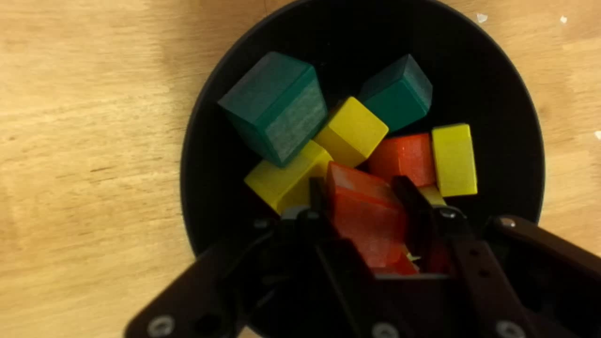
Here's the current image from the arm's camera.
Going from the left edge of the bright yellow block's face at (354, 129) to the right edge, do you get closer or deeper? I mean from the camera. deeper
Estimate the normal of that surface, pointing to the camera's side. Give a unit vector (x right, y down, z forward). (0.13, 0.04, -0.99)
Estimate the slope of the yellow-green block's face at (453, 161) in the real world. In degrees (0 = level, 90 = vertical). 27 degrees
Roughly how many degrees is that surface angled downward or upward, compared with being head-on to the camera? downward by 7 degrees
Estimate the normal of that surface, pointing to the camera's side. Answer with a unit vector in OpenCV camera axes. (-0.31, 0.14, -0.94)
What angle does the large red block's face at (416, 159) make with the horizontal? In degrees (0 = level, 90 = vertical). 7 degrees
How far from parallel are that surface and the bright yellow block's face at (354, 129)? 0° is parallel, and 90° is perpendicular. 6 degrees
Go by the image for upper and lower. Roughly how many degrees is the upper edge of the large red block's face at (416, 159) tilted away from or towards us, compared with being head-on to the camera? towards us by 4 degrees
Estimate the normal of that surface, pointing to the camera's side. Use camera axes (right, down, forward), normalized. (0.03, 0.09, -1.00)
